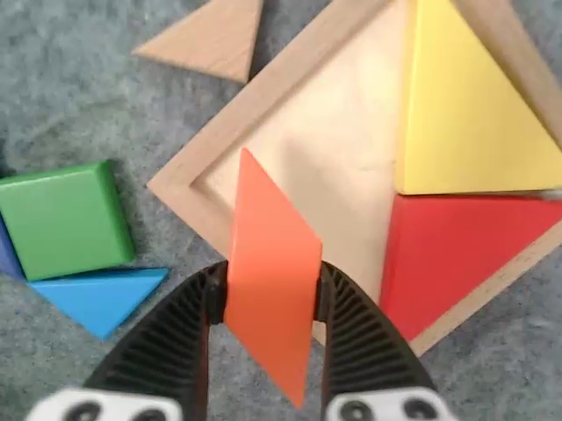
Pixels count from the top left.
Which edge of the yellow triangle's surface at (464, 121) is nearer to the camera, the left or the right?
left

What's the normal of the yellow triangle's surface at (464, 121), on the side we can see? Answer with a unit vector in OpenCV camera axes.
x=0.11, y=0.29, z=-0.95

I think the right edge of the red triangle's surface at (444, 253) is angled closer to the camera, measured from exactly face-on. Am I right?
no

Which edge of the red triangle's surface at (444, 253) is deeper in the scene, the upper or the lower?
lower

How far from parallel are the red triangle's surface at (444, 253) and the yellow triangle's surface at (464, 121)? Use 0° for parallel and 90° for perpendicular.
1°

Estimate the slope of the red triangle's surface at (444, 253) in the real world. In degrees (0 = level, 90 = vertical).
2°

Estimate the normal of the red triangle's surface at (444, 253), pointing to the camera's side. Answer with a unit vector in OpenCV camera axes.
x=0.12, y=0.29, z=-0.95

